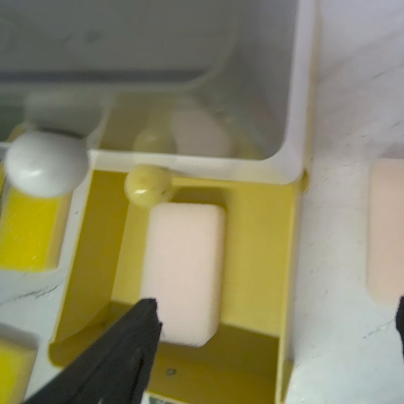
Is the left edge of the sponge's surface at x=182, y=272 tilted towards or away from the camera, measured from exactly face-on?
away
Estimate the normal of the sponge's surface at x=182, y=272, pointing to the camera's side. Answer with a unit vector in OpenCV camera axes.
x=-0.44, y=-0.10, z=-0.89
